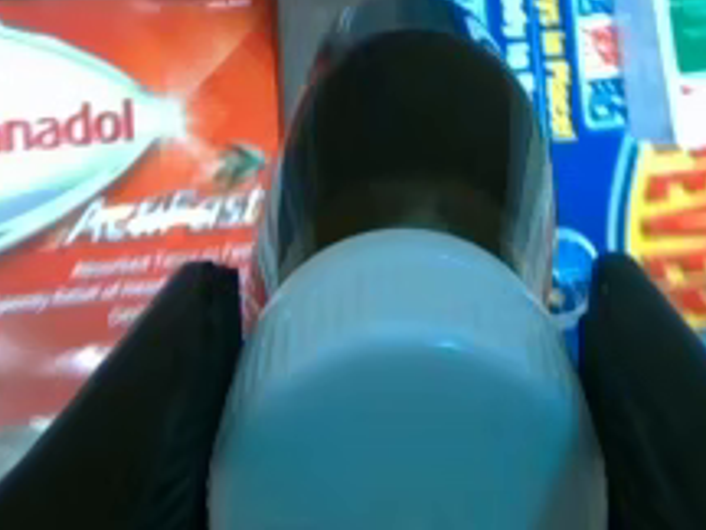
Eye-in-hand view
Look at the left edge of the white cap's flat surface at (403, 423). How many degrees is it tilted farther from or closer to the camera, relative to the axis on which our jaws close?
0°

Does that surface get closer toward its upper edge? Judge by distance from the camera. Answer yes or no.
yes

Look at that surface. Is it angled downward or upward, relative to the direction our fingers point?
up

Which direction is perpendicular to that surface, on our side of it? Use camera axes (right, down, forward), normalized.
[-0.02, 0.38, -0.93]

